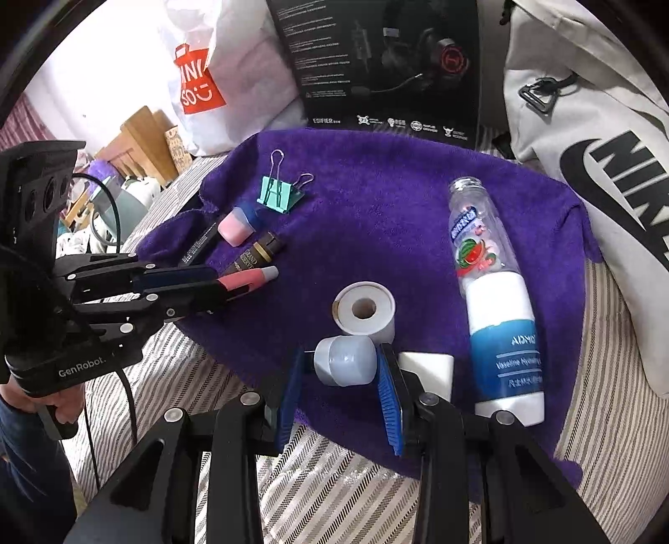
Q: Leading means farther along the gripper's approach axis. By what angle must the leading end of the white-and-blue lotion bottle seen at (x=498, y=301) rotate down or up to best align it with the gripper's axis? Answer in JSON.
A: {"turn": "down", "degrees": 46}
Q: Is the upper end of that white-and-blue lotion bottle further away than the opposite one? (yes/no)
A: Yes.
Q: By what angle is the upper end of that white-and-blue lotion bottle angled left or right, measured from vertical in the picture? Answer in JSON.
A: {"direction": "left", "degrees": 12}
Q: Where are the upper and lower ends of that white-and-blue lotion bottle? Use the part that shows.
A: (x=459, y=177) and (x=511, y=429)
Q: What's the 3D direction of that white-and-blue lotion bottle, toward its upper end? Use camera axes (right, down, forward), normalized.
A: (0.08, -0.84, 0.53)
